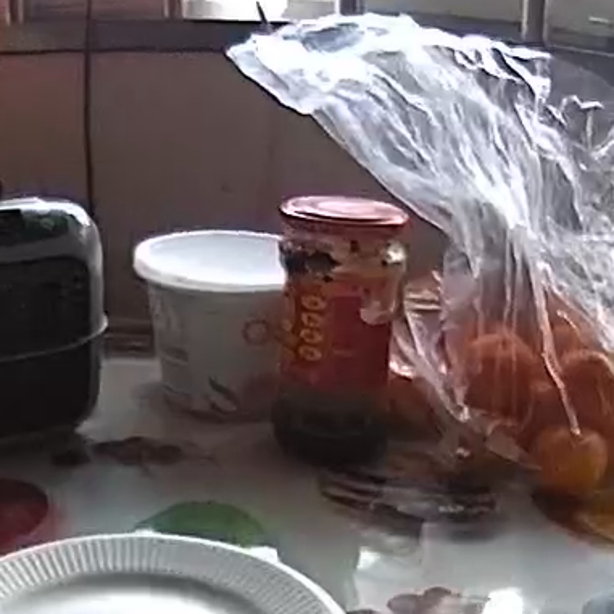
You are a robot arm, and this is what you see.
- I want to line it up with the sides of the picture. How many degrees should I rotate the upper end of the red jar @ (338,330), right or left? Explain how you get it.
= Ends: upper (346,196); lower (328,466)
Result: turn it left by 4°
